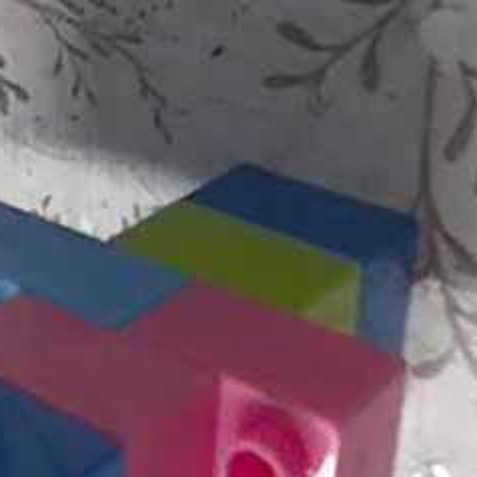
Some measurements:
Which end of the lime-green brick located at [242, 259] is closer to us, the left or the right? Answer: right
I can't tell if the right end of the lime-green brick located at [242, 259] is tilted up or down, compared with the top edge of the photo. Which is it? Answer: down
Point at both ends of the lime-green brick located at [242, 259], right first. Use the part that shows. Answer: [365, 302] and [124, 217]
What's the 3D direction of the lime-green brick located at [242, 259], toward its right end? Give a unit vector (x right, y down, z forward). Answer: [0.89, 0.28, -0.35]
